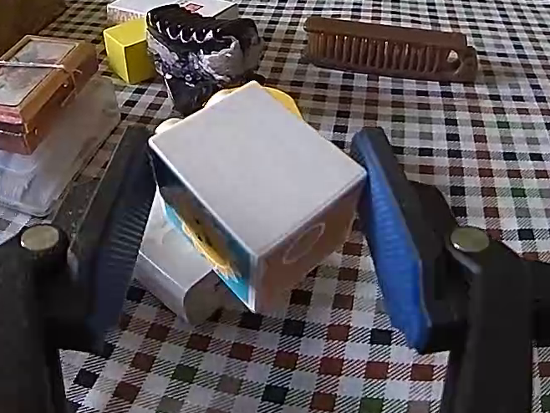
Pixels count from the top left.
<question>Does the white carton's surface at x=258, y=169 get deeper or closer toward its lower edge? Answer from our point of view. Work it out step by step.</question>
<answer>Normal (right, down, forward): x=0.05, y=-0.50, z=-0.86
Result: closer</answer>
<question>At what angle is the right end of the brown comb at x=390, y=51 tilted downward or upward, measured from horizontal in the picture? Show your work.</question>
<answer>Ends: right x=477, y=62; left x=303, y=40
Result: downward by 7 deg</answer>
